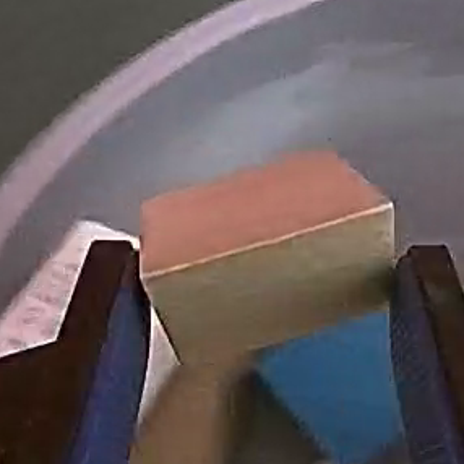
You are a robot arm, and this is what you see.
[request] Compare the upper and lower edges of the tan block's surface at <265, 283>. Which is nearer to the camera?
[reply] the upper edge
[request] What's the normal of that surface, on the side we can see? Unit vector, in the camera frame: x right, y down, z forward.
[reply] x=0.20, y=0.74, z=-0.65
